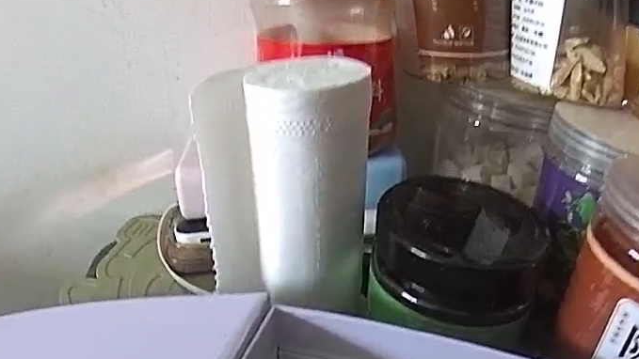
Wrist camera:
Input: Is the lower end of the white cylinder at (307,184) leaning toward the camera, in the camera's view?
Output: no
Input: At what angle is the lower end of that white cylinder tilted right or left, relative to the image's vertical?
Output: right by 4°
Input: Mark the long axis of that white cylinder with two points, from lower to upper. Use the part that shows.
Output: (316,312) and (297,58)
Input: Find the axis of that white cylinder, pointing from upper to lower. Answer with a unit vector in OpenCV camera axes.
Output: x=0.05, y=0.92, z=0.39
